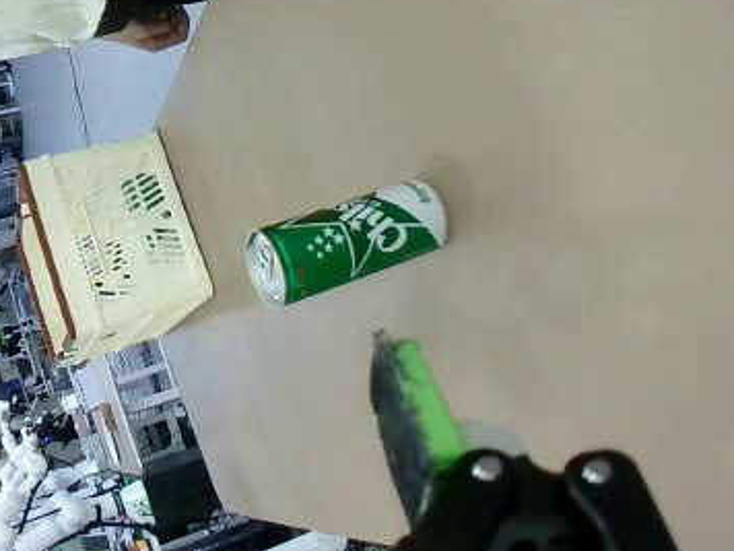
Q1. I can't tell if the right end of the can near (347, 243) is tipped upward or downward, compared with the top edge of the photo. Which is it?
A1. Up

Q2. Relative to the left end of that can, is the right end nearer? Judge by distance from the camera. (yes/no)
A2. No

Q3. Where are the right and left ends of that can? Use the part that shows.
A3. (443, 207) and (251, 278)

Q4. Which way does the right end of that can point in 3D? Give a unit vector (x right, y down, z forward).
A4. (0.80, -0.31, 0.51)

